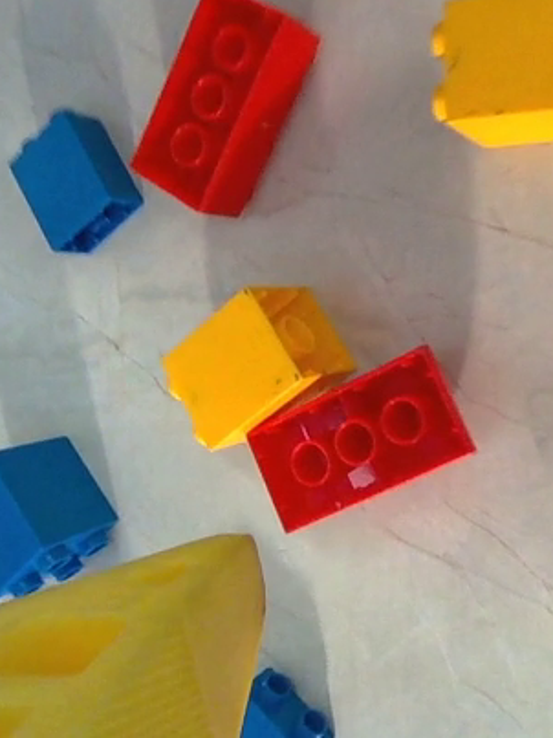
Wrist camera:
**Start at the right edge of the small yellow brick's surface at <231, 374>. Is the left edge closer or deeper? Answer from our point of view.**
deeper

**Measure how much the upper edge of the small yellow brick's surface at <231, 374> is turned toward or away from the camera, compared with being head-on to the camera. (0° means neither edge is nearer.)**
7° toward

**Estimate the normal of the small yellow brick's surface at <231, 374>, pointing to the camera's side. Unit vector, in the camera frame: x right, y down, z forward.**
(-0.56, 0.10, -0.82)

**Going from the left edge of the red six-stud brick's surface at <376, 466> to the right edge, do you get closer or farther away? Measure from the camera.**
closer

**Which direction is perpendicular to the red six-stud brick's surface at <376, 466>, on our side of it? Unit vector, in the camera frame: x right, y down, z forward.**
(-0.59, 0.03, -0.81)

